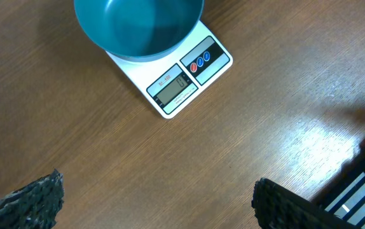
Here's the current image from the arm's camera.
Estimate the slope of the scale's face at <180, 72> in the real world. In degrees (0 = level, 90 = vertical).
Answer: 7°
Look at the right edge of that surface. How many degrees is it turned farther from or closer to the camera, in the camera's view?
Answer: 9° farther
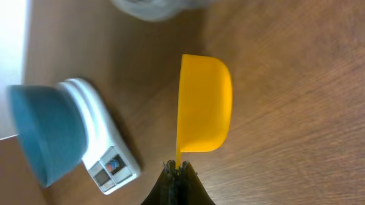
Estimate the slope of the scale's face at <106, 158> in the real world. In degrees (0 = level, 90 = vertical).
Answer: 6°
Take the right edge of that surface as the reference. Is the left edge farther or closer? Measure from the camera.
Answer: Farther
